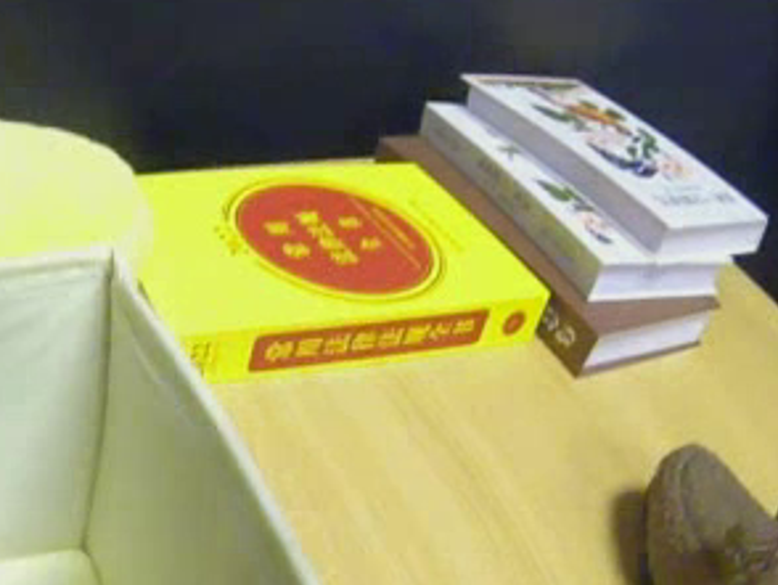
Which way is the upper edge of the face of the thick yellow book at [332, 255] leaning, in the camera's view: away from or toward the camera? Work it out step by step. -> Normal (right, down, forward): x=0.28, y=-0.78, z=-0.55
Result: Away.
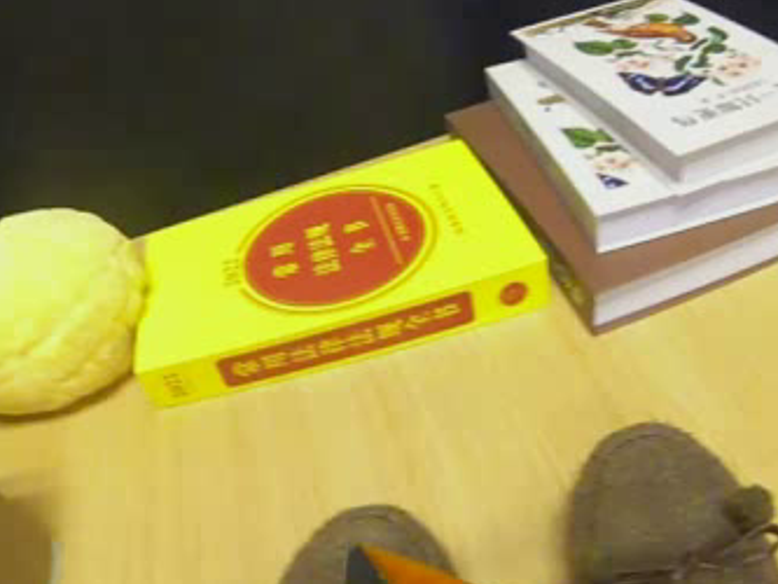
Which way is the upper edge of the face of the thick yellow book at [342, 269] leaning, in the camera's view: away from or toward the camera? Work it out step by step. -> Normal (right, down, forward): x=-0.19, y=-0.73, z=-0.66
Result: Away.
